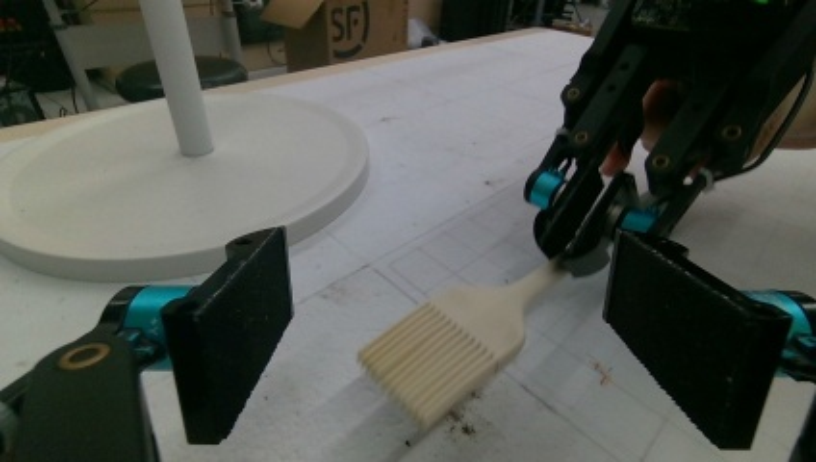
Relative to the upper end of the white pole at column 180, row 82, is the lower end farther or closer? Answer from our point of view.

farther

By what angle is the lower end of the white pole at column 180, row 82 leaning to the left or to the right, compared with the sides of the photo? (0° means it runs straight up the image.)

13 deg to the right

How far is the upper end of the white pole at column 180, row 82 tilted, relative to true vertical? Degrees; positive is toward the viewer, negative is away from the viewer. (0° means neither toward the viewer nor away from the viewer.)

-2

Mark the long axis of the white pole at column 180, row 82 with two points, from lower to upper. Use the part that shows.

column 197, row 154 and column 161, row 0

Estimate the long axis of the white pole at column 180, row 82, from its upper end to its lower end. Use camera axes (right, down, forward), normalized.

(-0.06, 0.83, 0.56)

